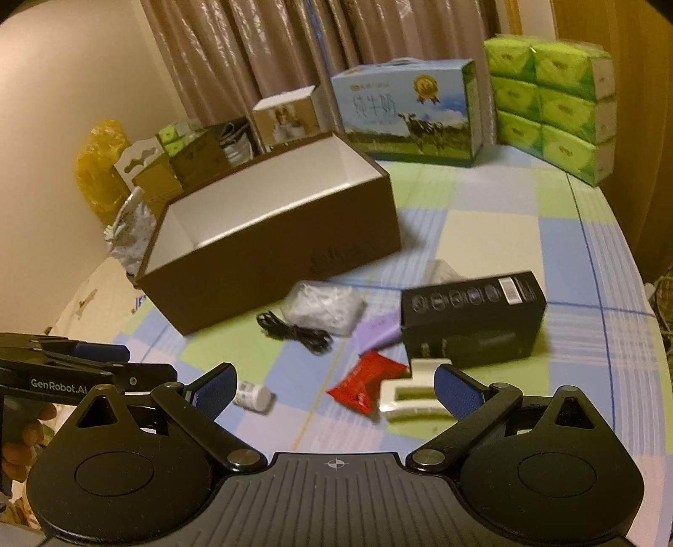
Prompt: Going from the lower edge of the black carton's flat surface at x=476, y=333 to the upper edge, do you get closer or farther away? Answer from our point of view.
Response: Closer

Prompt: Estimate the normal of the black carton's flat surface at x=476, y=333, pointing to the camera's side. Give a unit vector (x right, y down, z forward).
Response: x=-0.07, y=0.60, z=-0.80

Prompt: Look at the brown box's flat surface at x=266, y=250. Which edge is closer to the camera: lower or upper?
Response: The upper edge

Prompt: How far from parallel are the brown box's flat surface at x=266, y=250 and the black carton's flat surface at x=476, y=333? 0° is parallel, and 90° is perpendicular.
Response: 19°

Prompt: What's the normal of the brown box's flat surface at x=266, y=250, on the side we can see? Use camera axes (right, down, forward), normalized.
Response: x=0.27, y=0.61, z=-0.75

